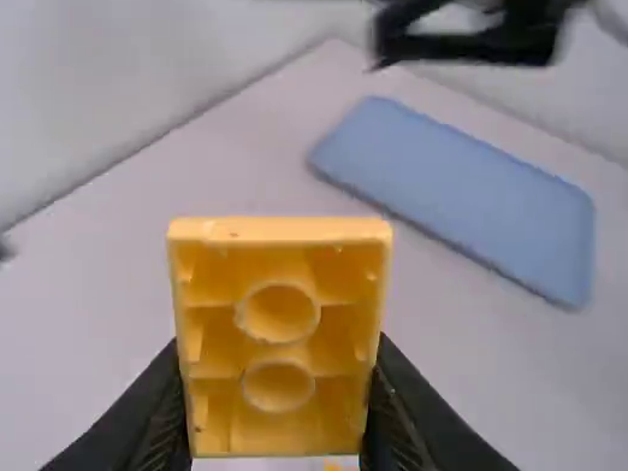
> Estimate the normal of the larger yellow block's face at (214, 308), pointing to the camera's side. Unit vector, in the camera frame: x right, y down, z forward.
[0.08, 0.45, -0.89]
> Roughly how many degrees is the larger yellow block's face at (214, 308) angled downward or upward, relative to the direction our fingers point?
5° up
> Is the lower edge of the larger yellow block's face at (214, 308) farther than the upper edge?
yes
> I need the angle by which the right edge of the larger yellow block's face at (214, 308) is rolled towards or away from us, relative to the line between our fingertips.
1° away
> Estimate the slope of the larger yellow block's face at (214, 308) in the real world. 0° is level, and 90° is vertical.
70°
